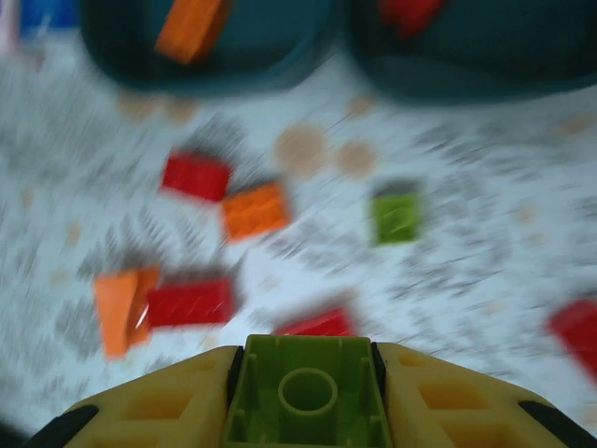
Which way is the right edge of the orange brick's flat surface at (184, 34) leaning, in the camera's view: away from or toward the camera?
toward
